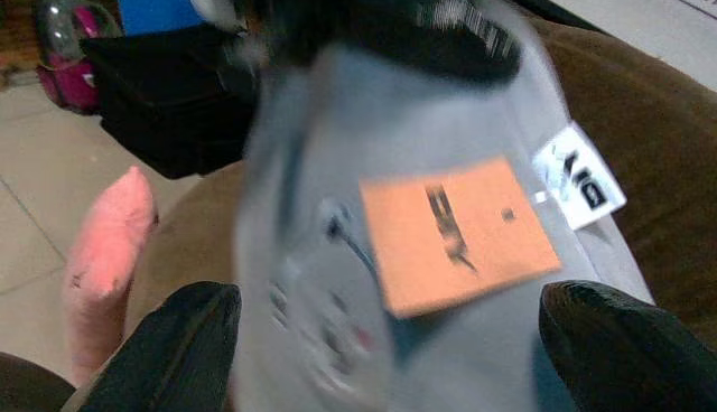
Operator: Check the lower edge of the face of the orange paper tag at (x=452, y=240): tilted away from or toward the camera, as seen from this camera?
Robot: Toward the camera.
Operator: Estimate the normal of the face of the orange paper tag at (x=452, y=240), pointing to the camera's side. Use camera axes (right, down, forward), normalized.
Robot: (-0.20, -0.64, -0.74)
